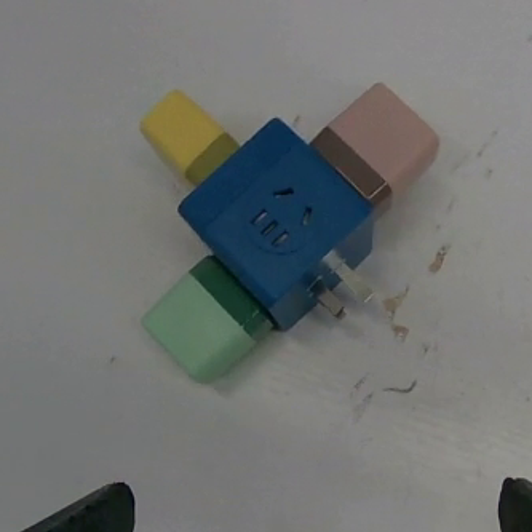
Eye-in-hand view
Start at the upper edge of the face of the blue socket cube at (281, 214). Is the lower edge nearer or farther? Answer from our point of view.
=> Nearer.
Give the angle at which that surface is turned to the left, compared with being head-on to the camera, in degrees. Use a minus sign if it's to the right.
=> 8
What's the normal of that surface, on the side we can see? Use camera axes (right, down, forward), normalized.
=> (-0.15, -0.26, -0.95)
